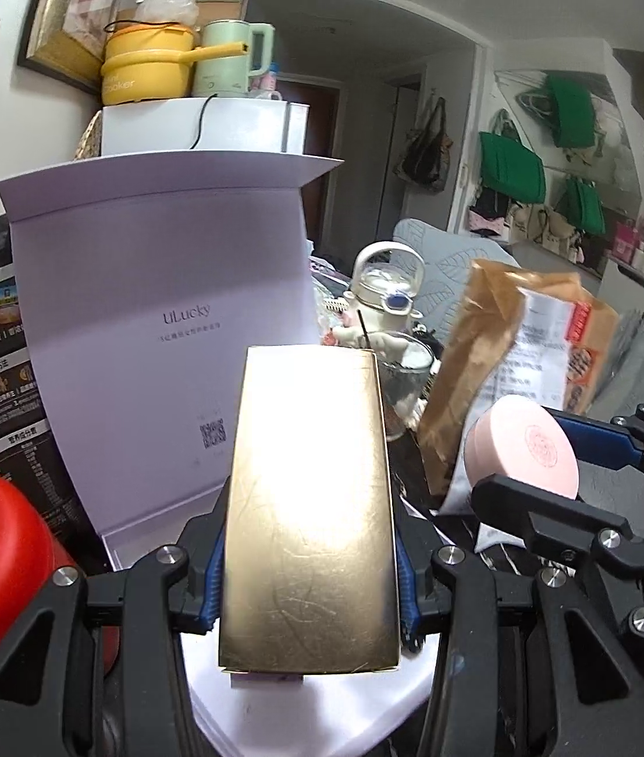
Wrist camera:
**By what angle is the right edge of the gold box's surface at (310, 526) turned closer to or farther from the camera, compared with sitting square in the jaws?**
2° farther

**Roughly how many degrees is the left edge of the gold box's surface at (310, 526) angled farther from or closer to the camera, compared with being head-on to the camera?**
3° closer

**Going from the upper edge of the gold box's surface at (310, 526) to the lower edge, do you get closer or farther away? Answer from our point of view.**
closer

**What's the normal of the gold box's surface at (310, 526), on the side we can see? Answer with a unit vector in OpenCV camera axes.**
x=0.08, y=-0.57, z=-0.82

